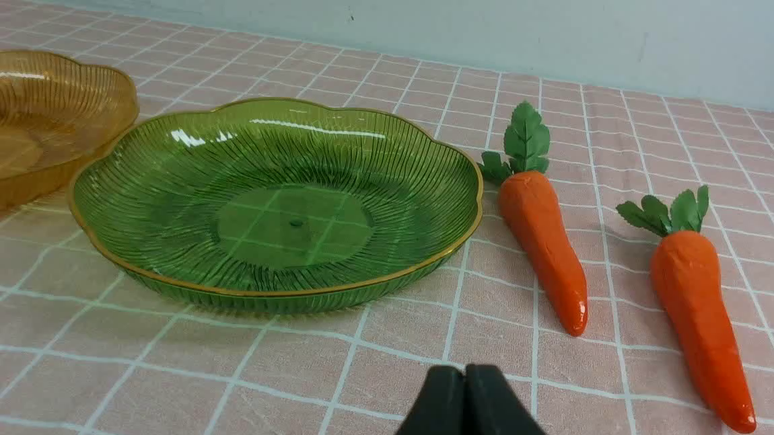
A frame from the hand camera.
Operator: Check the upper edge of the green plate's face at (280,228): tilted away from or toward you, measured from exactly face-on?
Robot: away
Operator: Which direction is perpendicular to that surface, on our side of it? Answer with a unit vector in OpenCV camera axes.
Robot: [0.06, -0.84, -0.53]
